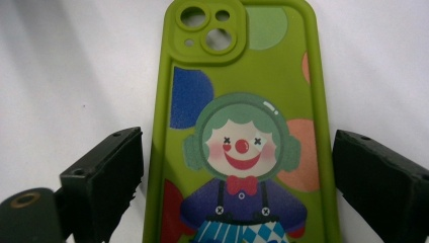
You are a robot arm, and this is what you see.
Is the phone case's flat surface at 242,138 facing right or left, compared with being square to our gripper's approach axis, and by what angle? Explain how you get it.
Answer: Normal (right, down, forward): (-0.03, -0.26, -0.96)
Fingers: (-0.01, -0.29, 0.96)
Result: left by 3 degrees
